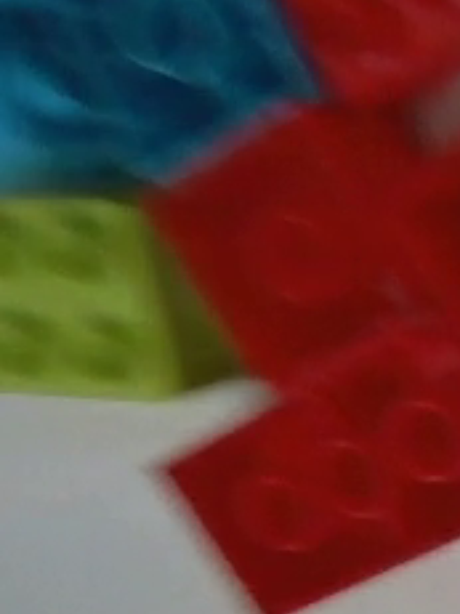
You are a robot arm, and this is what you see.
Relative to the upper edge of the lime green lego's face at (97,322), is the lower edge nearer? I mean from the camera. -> Nope.
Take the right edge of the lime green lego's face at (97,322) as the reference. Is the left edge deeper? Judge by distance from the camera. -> Yep.
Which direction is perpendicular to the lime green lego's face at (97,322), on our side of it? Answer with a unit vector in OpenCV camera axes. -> [-0.61, 0.23, -0.76]
